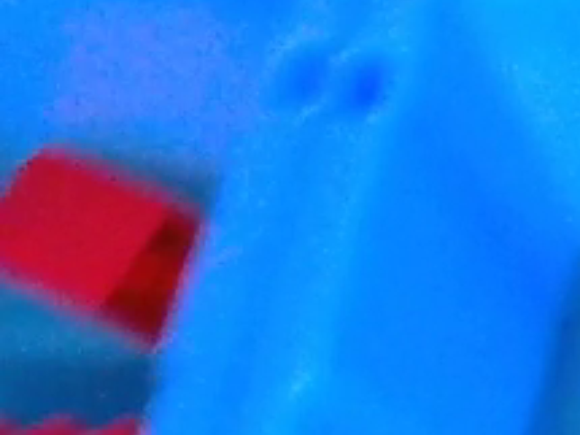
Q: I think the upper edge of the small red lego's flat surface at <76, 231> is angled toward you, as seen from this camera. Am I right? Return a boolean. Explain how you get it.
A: Normal (right, down, forward): x=-0.42, y=-0.42, z=-0.80
Result: False
